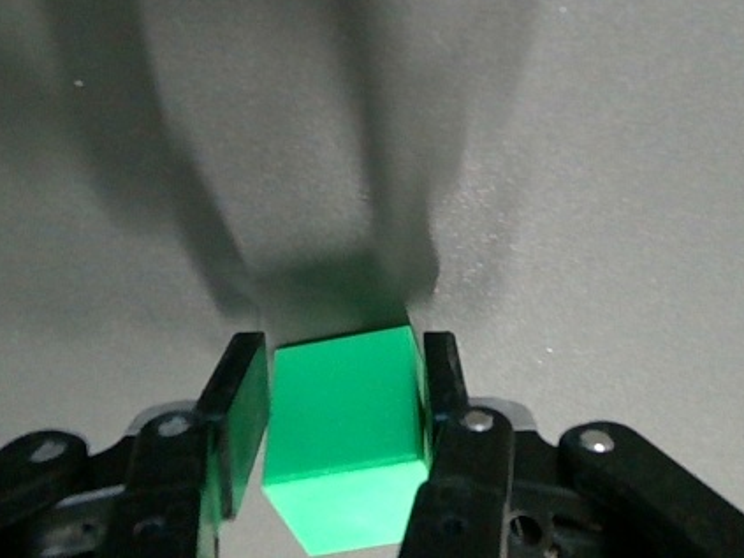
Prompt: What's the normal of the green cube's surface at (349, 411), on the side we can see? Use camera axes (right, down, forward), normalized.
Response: x=-0.21, y=-0.67, z=-0.71

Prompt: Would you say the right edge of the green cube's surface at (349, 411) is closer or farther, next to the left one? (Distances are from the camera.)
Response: closer

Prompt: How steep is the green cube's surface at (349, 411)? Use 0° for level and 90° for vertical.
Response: 90°

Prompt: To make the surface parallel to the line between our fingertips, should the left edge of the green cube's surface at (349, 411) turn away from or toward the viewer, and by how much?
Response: turn it 10° toward the viewer

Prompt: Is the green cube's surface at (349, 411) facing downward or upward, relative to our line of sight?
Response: up

